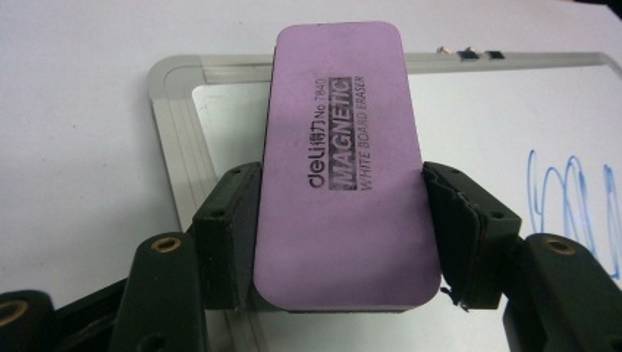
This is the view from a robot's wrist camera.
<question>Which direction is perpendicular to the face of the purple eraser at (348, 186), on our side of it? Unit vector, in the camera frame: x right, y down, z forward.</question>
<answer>[0.00, -0.42, -0.91]</answer>
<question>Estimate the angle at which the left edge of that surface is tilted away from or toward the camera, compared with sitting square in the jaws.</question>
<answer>0°</answer>
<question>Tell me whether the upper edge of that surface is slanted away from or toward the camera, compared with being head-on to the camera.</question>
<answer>away</answer>
